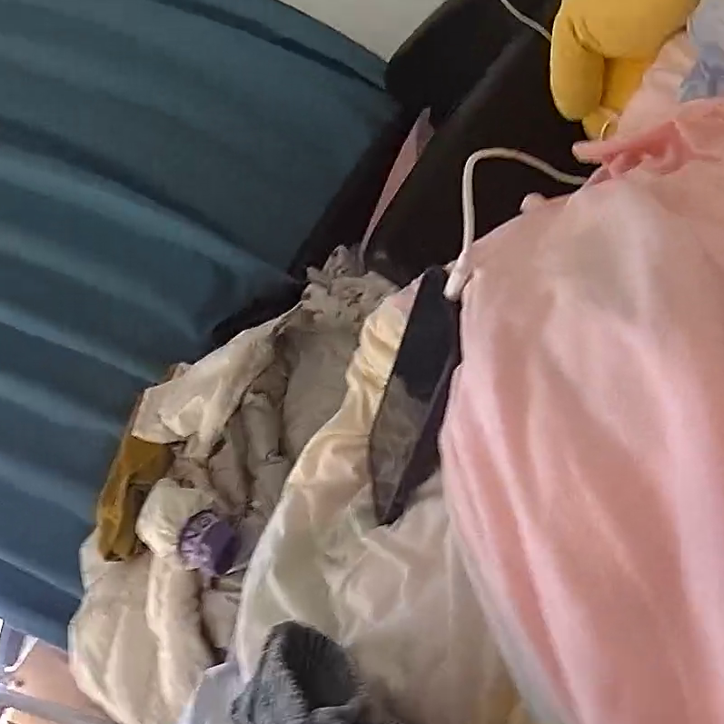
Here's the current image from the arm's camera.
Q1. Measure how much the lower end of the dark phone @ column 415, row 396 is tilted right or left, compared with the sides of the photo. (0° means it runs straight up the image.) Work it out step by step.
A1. Ends: lower column 384, row 524; upper column 445, row 268
Result: Left by 13°.

